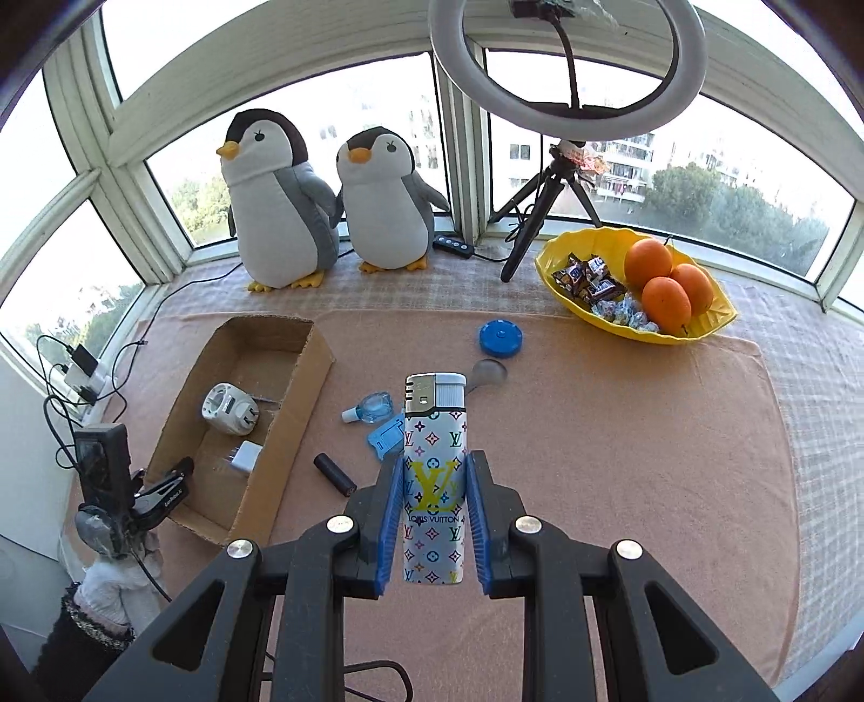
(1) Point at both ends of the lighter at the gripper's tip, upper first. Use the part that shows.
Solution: (438, 372) and (435, 584)
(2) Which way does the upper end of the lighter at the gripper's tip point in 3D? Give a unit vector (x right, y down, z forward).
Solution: (0.02, -0.97, 0.24)
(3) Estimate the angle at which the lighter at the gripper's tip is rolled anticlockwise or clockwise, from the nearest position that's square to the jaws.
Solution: clockwise by 1°
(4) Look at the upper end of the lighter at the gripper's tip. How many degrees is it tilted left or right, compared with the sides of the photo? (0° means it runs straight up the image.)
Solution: right by 1°
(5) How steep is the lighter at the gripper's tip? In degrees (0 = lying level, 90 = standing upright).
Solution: 23°
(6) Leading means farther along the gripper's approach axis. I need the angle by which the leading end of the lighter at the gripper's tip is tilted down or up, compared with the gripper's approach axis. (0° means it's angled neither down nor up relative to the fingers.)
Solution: up by 65°
